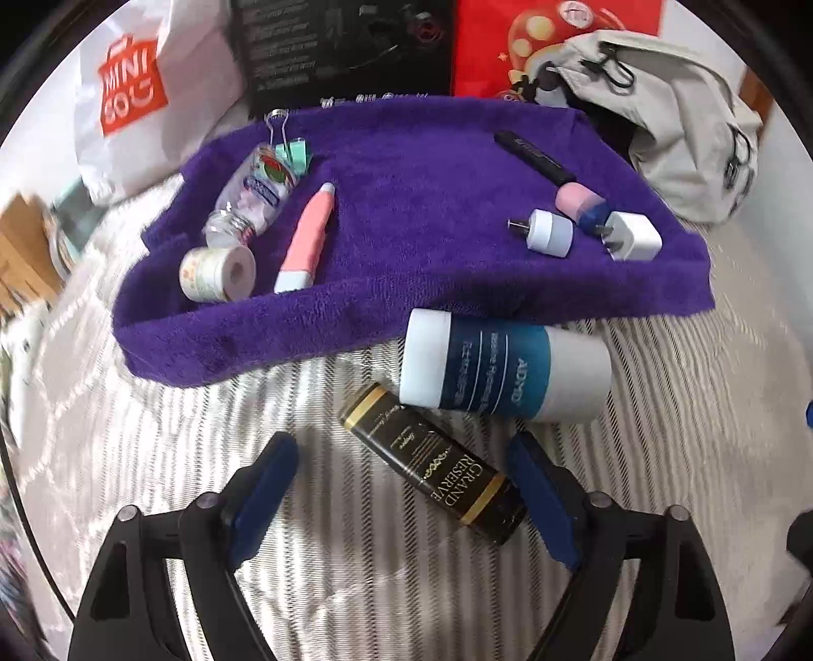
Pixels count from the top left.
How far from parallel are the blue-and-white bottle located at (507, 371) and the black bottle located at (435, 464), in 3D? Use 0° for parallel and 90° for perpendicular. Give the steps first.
Ends: right (611, 386); left (401, 356)
Axis, left to right (right, down, forward): (0.99, 0.14, -0.10)
Other ends: right (518, 527); left (355, 397)
Other axis, left to right: (0.76, 0.55, -0.34)
Result: 31°
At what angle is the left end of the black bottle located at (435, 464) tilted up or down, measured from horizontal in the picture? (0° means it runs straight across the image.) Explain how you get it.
Ends: left (355, 397); right (518, 527)
Result: 39° up
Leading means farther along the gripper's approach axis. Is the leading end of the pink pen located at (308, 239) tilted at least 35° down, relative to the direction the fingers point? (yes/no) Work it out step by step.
Ends: upper (328, 183); lower (291, 296)
Axis, lower to upper (right, down, forward): (0.03, -0.87, 0.50)
Fingers: (-0.03, -0.20, 0.98)
Result: no
